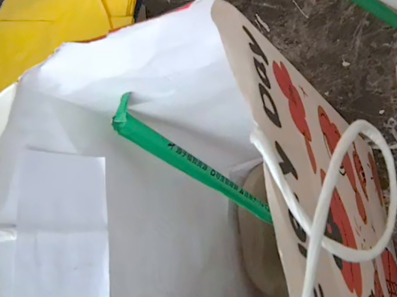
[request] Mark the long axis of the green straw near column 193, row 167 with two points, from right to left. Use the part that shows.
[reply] column 274, row 217 and column 109, row 115
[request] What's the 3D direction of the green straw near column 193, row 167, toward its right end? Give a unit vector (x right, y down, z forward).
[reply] (0.67, 0.42, 0.62)
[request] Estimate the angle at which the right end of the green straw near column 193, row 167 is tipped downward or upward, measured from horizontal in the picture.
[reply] Down by 32 degrees.
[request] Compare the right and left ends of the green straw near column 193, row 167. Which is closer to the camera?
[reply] Left.
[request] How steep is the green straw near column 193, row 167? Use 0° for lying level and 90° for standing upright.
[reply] 73 degrees.
